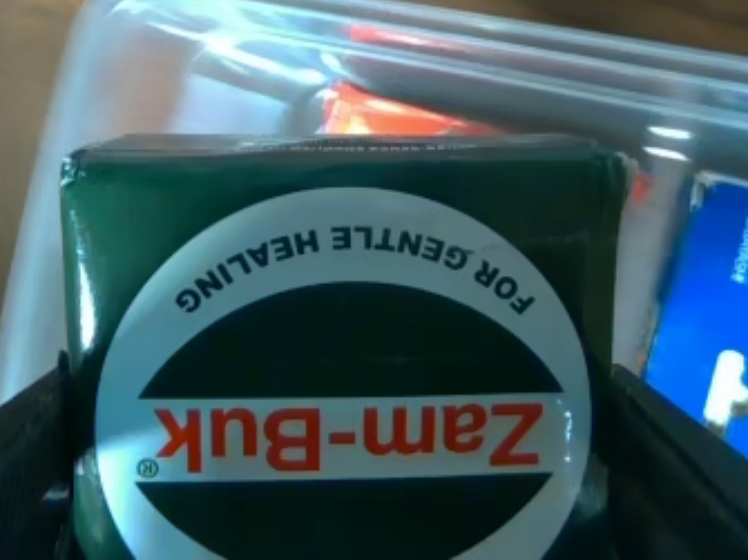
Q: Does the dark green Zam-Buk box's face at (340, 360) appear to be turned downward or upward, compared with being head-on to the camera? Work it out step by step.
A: Normal (right, down, forward): x=0.08, y=0.24, z=-0.97
Result: Down
